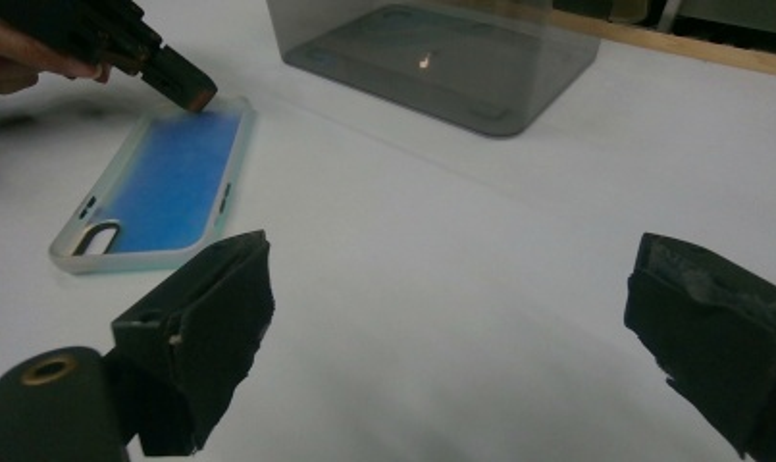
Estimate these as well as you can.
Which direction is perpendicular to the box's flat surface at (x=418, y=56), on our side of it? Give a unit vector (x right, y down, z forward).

(-0.62, 0.60, -0.50)

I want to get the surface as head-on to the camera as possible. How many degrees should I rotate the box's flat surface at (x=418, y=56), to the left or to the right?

turn it 38° to the right

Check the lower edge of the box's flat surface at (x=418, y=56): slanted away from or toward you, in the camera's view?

away from me

